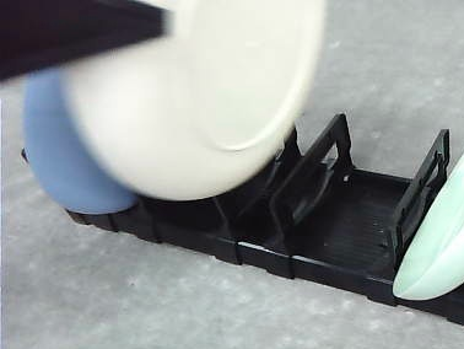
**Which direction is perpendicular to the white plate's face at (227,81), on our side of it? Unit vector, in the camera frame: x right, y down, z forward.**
x=0.63, y=0.32, z=-0.71

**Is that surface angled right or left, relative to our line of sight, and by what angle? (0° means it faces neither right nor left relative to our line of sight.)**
right by 40°

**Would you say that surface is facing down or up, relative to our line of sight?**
down

